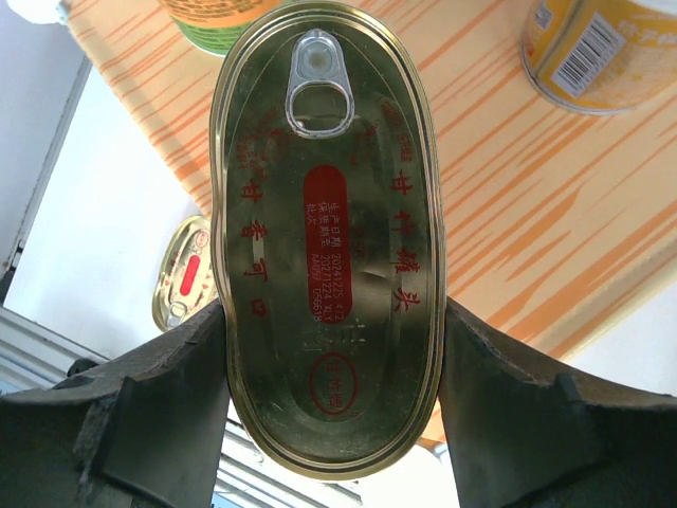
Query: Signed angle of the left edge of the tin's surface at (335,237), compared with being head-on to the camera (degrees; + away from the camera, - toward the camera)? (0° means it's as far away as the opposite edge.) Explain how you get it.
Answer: Normal (right, down, forward): (-0.02, 0.02, -1.00)
Result: 2
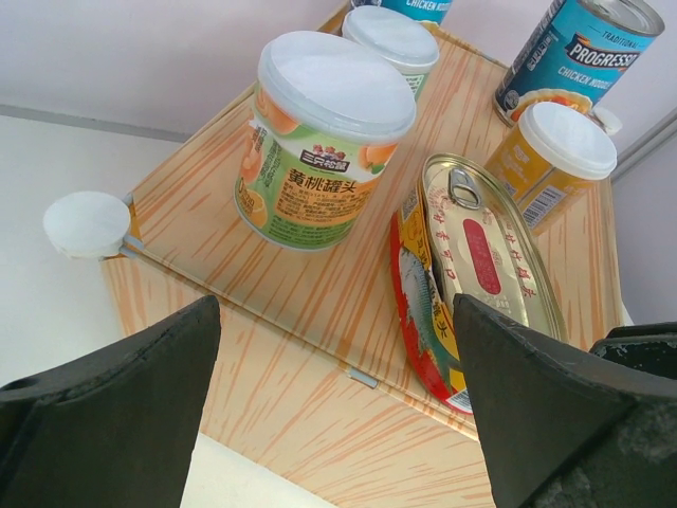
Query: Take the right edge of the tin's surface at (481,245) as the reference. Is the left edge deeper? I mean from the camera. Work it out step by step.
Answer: Normal (right, down, forward): (0.33, -0.57, -0.75)
Result: no
